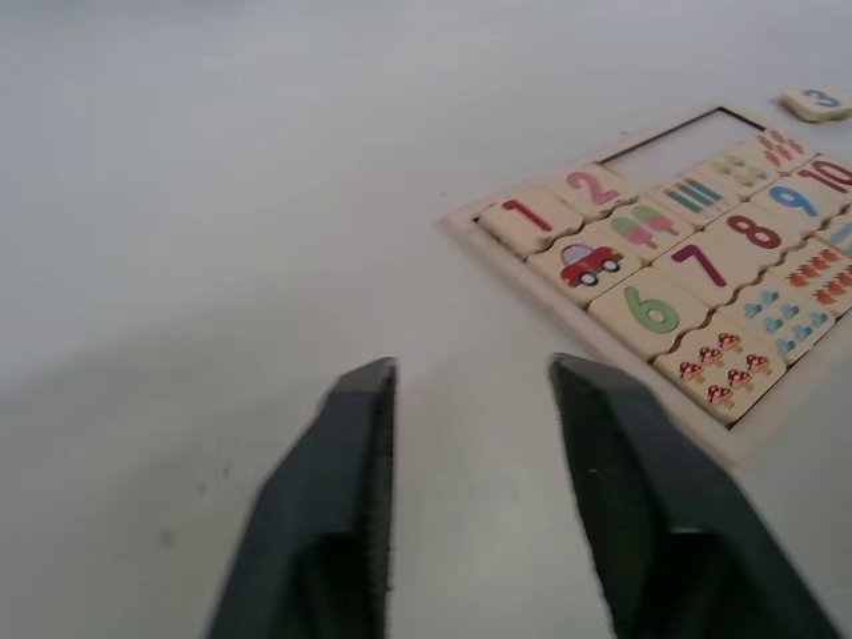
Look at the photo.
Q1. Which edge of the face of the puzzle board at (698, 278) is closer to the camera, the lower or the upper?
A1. lower

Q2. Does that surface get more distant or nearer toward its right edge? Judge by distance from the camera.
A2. more distant

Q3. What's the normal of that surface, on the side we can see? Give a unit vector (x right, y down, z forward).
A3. (0.09, -0.65, -0.76)

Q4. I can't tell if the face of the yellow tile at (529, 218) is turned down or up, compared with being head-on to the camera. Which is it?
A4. up

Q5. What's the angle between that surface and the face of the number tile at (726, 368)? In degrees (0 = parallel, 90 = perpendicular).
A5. 2 degrees

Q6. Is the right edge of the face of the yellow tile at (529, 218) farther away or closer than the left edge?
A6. farther away

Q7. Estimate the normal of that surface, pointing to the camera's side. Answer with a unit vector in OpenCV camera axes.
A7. (0.13, -0.65, -0.75)

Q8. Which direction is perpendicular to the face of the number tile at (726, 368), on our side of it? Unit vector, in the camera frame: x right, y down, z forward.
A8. (0.09, -0.64, -0.76)

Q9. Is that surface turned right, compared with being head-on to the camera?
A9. yes

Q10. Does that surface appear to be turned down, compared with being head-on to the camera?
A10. no

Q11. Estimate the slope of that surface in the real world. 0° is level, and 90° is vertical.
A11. 2 degrees

